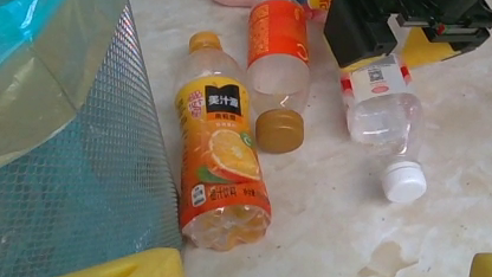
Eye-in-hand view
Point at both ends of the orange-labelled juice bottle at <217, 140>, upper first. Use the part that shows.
<206, 31> and <228, 250>
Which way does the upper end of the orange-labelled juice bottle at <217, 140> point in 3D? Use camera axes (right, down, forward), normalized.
[-0.12, -0.78, 0.61]
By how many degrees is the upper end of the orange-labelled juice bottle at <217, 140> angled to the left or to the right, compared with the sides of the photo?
to the left by 6 deg
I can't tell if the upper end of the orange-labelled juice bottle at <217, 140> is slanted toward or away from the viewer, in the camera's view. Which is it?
away from the viewer
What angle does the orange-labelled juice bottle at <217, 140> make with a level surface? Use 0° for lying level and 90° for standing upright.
1 deg
